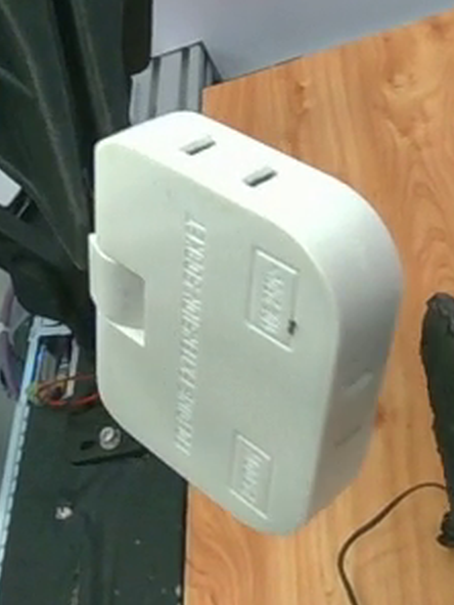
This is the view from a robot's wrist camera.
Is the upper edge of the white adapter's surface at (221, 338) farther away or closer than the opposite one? Closer.
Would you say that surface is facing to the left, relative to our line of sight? Yes.
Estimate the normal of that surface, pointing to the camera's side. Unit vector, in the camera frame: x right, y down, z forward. [-0.71, 0.36, -0.61]
